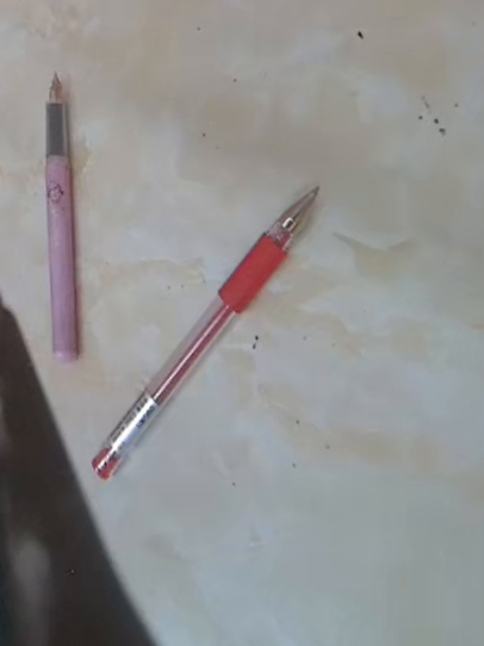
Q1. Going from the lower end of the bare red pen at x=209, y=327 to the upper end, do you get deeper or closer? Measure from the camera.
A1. Closer.

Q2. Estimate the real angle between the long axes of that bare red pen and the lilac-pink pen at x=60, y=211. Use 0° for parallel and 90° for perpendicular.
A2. 51°.

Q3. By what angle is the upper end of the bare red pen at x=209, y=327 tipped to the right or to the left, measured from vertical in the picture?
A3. 38° to the right.

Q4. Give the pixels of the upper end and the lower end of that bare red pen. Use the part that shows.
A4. x=317, y=188 and x=96, y=472

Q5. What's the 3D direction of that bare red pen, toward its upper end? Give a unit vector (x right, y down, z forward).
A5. x=0.64, y=-0.72, z=-0.27

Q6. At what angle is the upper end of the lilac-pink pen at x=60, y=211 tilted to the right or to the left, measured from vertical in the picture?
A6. 2° to the left.

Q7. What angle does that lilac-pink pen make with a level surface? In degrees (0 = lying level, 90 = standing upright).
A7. 1°.

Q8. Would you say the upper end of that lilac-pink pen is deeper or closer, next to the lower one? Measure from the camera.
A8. Deeper.

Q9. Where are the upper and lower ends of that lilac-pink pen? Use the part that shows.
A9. x=54, y=76 and x=66, y=360

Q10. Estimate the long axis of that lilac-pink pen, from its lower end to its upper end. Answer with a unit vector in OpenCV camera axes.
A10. x=-0.08, y=-0.99, z=0.13

